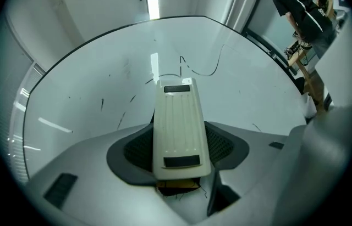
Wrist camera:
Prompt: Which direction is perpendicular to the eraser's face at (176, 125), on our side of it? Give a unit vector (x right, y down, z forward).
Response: [0.02, -0.25, -0.97]

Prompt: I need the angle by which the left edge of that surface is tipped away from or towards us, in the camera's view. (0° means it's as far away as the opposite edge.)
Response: towards by 1°

